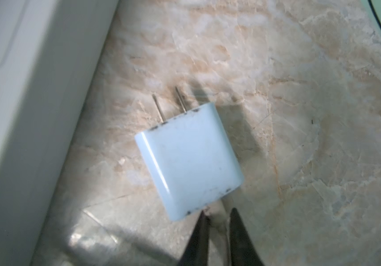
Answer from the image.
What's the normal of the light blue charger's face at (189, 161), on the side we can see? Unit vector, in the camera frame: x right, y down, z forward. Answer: (0.06, -0.01, -1.00)
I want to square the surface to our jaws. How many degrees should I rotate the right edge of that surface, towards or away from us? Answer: Turn it 13 deg towards us
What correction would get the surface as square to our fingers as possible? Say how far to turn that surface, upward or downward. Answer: Turn it 28 deg down
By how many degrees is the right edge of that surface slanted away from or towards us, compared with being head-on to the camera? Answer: 3 deg away
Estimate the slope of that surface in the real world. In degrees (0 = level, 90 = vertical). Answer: 2 deg
